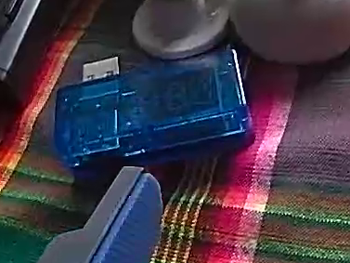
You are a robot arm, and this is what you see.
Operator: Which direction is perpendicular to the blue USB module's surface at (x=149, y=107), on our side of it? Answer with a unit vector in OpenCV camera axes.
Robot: x=-0.26, y=-0.48, z=-0.84
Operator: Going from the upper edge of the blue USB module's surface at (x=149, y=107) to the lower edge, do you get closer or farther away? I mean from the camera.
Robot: closer
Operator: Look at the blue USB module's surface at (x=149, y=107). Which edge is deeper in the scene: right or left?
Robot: the left edge
